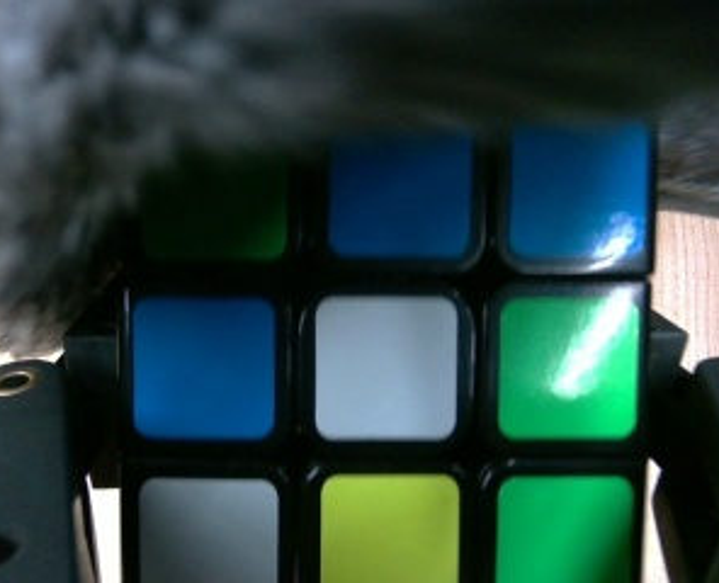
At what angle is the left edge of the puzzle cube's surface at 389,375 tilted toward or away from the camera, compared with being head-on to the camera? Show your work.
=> Normal (right, down, forward): [0.05, 0.00, -1.00]
Result: Toward by 6 deg.
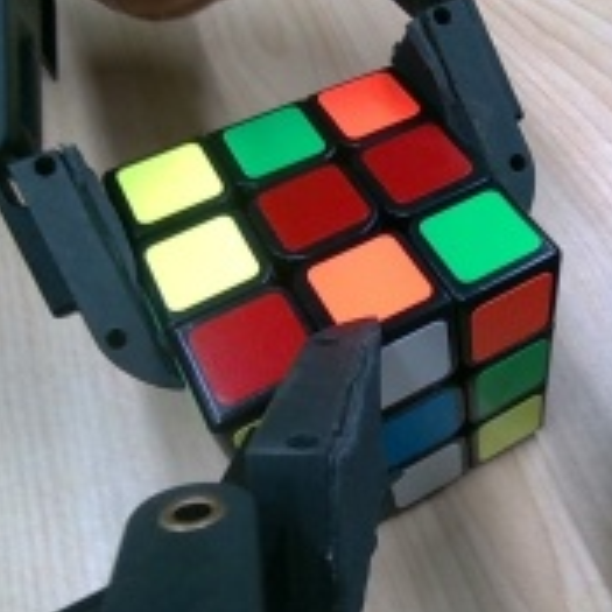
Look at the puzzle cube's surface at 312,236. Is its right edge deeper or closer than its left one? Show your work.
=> Normal (right, down, forward): [-0.14, -0.57, -0.81]
Result: Closer.
